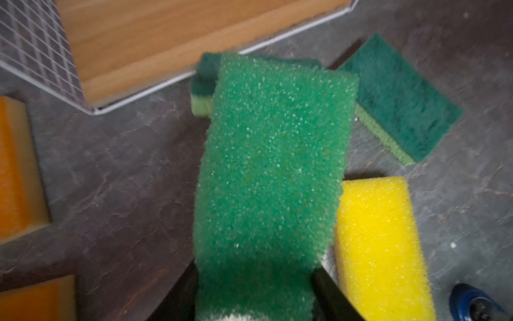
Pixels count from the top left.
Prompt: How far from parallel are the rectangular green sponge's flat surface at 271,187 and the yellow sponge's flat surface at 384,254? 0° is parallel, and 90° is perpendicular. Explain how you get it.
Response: Normal (right, down, forward): (0.03, -0.16, -0.99)
Other normal: (0.07, -0.19, -0.98)
Result: 3 degrees

